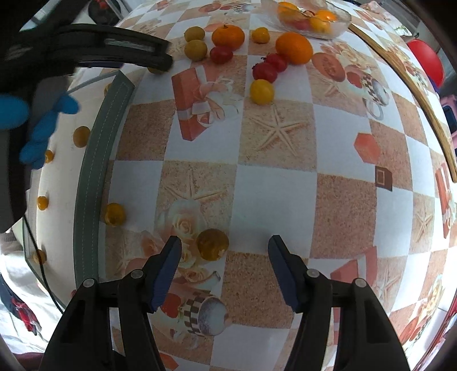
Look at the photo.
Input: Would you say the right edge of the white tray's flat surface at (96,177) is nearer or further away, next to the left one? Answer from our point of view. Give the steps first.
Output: Normal (right, down, forward): (0.99, 0.13, -0.08)
Result: Further away
